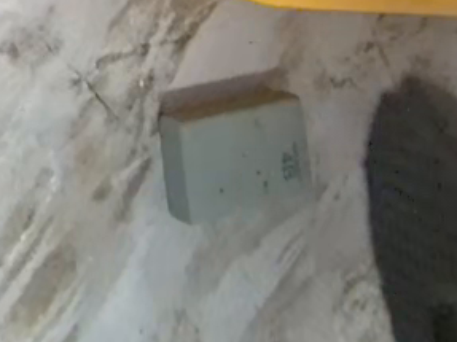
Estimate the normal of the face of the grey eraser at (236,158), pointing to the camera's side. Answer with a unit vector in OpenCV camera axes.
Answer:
(0.64, 0.17, -0.75)
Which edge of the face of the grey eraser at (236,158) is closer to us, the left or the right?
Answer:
left
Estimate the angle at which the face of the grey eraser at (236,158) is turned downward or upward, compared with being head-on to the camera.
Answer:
12° down
